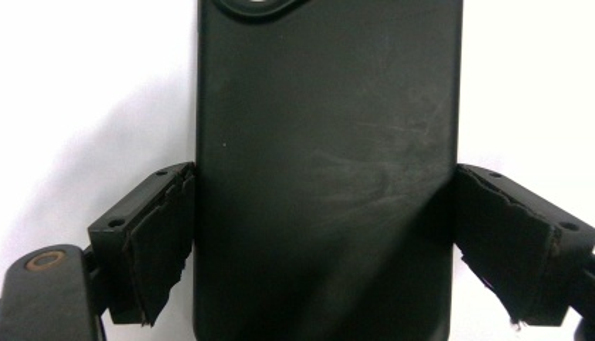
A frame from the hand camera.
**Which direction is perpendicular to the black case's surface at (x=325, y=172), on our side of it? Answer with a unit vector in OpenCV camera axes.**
x=0.00, y=0.04, z=-1.00

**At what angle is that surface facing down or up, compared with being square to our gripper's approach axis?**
Up by 15°

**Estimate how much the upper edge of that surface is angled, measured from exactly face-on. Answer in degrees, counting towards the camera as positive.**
2

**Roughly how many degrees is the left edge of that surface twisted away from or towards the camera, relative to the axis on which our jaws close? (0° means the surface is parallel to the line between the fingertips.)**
Away from the camera by 1°

